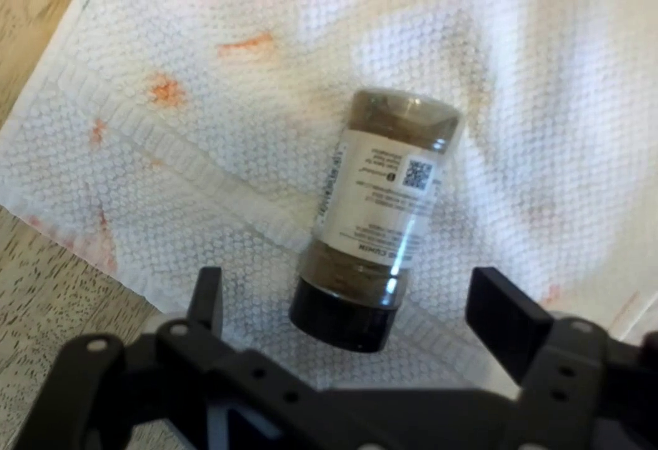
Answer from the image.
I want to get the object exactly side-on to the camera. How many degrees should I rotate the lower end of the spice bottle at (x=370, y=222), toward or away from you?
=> Turn it 7 deg toward me
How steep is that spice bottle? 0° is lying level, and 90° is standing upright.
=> 0 deg
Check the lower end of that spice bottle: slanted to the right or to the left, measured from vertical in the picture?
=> To the left
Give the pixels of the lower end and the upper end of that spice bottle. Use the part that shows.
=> (x=333, y=345) and (x=410, y=93)
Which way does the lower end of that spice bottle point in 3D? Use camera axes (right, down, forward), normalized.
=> [-0.27, 0.95, 0.14]
